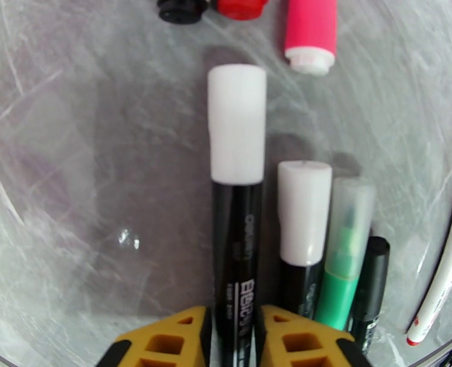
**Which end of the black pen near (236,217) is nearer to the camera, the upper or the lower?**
Upper

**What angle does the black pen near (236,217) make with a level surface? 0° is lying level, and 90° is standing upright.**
3°

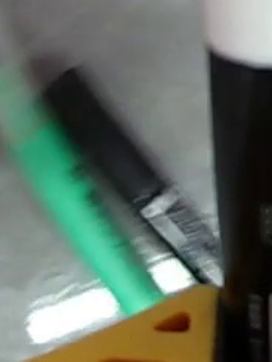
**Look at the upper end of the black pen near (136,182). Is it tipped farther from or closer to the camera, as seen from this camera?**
Closer

